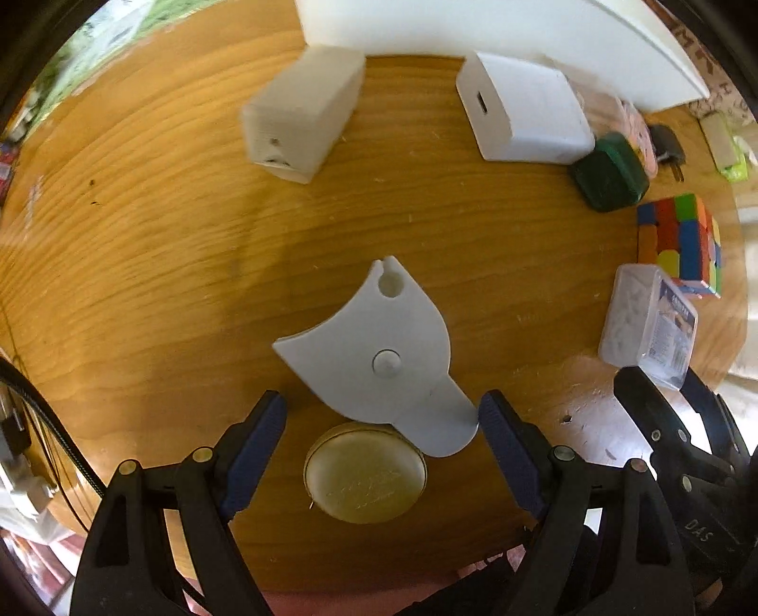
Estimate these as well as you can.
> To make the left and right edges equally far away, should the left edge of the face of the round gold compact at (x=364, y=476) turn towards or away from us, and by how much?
turn it away from us by 1°
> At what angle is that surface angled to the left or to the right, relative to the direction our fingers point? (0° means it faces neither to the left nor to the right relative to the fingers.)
right by 3°
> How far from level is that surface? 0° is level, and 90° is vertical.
5°
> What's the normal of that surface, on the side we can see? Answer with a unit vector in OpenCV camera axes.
(0.07, -0.04, -1.00)
